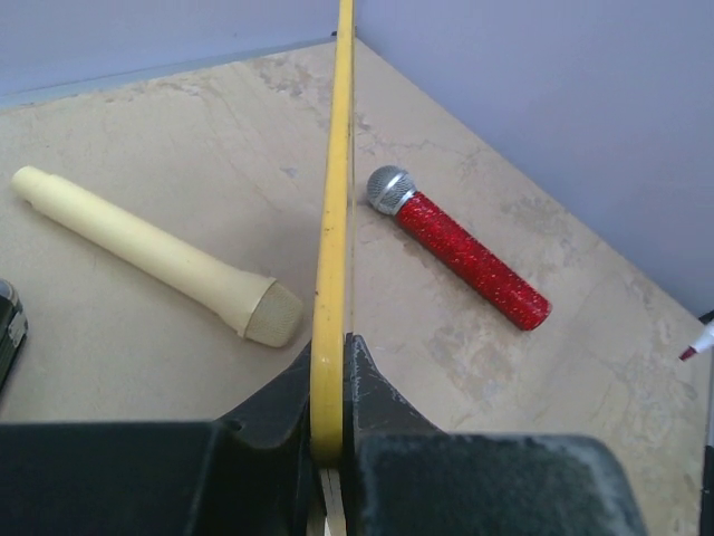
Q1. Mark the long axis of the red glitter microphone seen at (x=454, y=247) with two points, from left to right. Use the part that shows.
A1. (x=371, y=175) and (x=541, y=322)

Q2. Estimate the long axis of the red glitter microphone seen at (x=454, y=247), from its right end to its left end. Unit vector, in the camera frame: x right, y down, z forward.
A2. x=-0.74, y=-0.66, z=0.10

